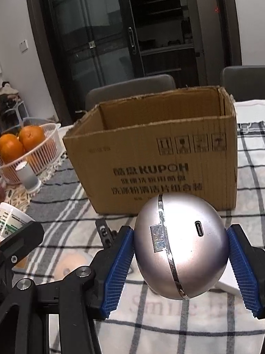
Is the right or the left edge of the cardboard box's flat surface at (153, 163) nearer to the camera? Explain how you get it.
Normal (right, down, forward): [-0.25, 0.63, -0.74]
Result: The right edge.
